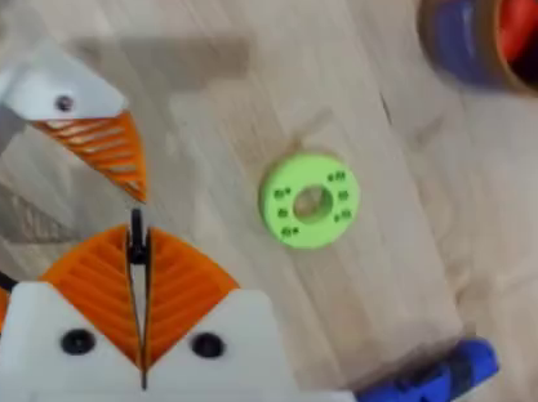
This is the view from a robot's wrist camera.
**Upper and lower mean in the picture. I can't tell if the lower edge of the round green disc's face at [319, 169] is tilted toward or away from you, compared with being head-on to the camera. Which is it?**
away from me

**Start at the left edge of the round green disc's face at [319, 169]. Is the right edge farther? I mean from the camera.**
yes

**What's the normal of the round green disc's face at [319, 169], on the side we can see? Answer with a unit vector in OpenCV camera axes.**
x=0.32, y=0.28, z=-0.91

